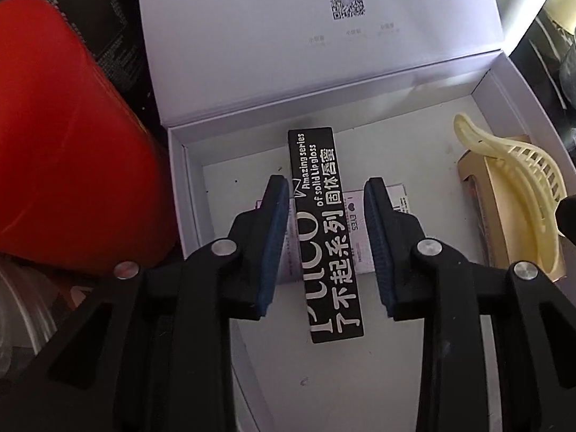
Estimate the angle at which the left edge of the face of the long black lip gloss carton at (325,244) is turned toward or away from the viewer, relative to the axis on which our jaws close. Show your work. Normal (right, down, forward): (-0.04, -0.19, -0.98)
Line between the fingertips: (1.00, 0.02, -0.09)
Result: 2° toward
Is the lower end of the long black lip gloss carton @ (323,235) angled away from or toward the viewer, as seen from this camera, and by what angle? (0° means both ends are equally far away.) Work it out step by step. Ends: lower (339,340); upper (308,128)
Axis, upper to lower (right, down, forward): (0.10, 0.98, -0.19)
Result: 8° toward
